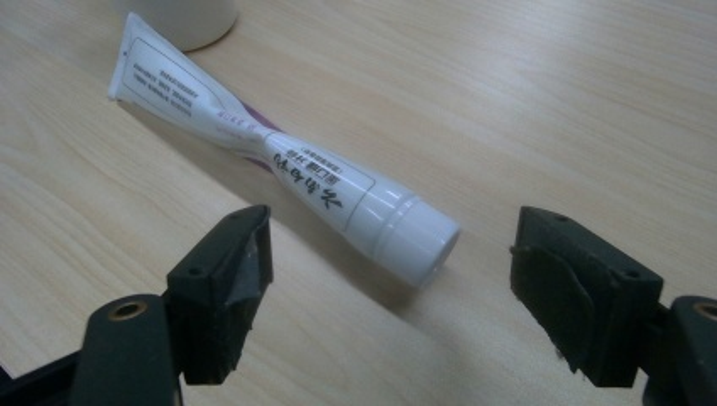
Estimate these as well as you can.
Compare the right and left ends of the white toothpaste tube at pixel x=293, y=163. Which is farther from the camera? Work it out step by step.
Ends: right x=445, y=258; left x=109, y=47
Axis, left to right (right, down, forward): x=0.80, y=0.50, z=-0.34
Result: left

